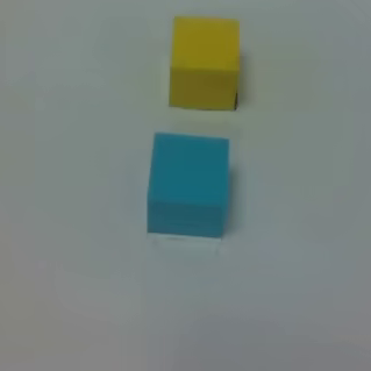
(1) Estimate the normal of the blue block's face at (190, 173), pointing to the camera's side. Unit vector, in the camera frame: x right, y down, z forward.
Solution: [0.07, -0.47, -0.88]
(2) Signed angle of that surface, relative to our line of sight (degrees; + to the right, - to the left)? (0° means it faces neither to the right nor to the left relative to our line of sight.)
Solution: 5
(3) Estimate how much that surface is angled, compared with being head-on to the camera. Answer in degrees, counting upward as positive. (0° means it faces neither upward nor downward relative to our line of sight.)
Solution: 29
